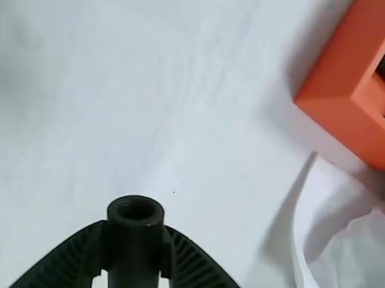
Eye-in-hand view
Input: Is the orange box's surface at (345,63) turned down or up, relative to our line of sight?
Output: Up
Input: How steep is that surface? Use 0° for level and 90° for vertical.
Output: 89°
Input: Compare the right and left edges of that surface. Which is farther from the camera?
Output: Left
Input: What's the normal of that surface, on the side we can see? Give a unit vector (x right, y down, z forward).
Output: x=-0.76, y=-0.52, z=-0.39
